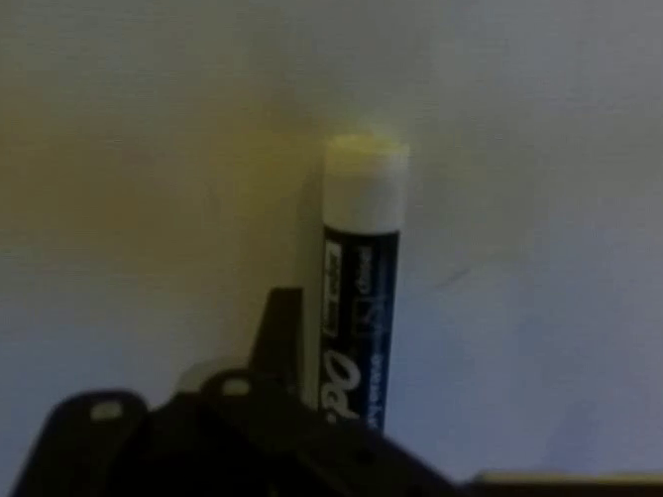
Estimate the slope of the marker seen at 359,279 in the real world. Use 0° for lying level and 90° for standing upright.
0°
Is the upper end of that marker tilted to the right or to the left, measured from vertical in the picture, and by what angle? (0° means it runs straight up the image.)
right by 3°
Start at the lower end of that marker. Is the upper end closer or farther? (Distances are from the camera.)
closer
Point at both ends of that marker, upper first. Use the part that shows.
366,135 and 352,428
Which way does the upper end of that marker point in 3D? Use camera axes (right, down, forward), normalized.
(0.03, -0.95, -0.31)
